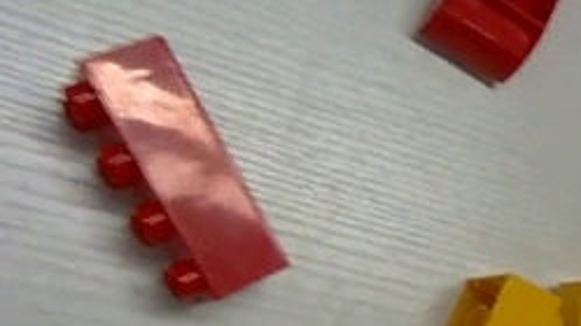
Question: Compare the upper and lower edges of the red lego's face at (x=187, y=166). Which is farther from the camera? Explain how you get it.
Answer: Normal (right, down, forward): (0.20, -0.15, -0.97)
Result: Upper.

